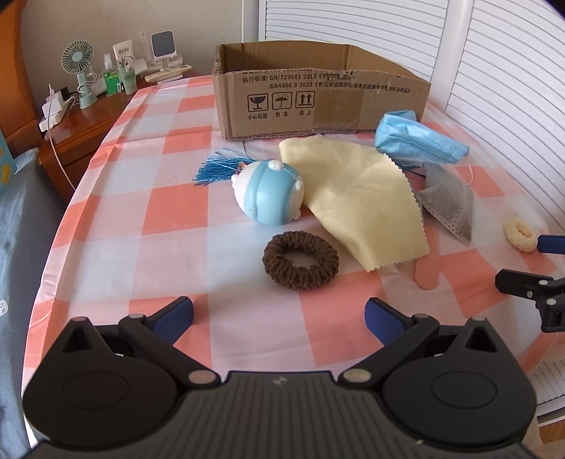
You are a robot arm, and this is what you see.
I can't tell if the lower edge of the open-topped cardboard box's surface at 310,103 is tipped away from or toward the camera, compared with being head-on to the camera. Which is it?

Away from the camera.

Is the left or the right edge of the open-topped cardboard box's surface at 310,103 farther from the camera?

The right edge.

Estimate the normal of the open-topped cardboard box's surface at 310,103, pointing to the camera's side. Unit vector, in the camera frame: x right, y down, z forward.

x=0.22, y=0.75, z=-0.62

